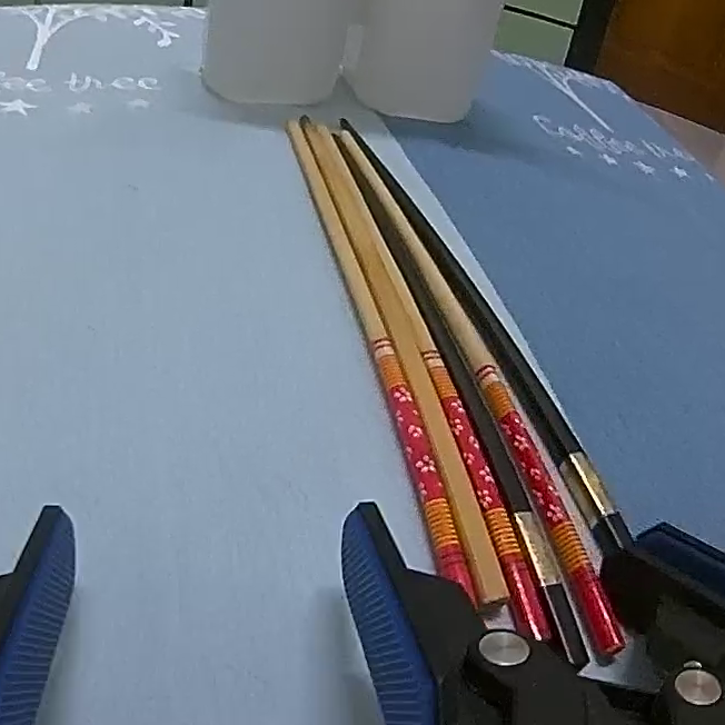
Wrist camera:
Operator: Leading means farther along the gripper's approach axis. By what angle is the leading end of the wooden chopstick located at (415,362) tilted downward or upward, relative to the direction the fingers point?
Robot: 27° up.
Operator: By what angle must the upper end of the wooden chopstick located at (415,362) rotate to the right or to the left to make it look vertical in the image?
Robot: Turn it 21° right.
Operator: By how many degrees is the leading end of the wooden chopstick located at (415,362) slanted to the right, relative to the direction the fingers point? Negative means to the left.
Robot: -3
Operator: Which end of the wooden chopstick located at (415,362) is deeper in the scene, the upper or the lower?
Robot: Upper.
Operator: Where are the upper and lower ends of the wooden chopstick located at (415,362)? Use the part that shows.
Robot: (312,121) and (499,608)
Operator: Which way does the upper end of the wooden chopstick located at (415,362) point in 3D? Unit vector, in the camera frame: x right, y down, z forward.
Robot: (-0.22, -0.69, 0.69)
